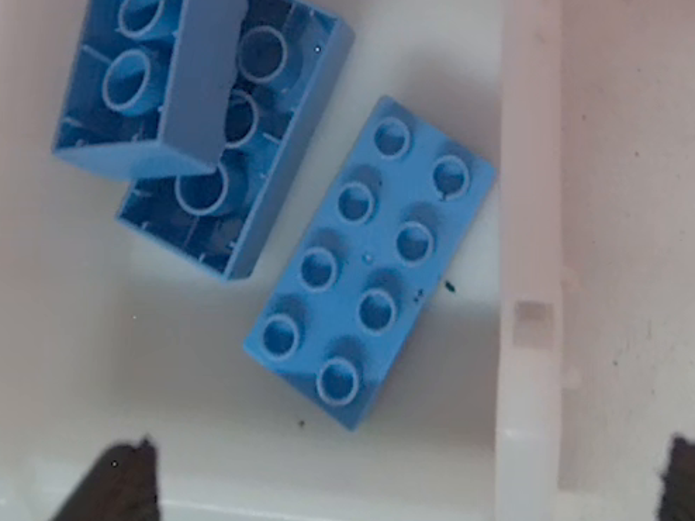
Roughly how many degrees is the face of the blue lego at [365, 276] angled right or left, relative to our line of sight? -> left by 10°
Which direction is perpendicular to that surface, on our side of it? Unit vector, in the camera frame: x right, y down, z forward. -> (-0.19, -0.02, -0.98)
